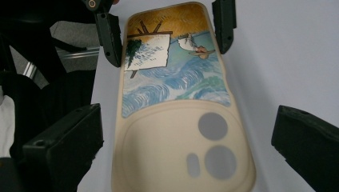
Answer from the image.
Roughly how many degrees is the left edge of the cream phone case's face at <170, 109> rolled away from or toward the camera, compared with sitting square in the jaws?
4 deg away.
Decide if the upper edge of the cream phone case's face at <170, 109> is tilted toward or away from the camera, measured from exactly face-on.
Away.
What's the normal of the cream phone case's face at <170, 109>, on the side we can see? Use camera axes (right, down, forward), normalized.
(-0.07, -0.47, -0.88)
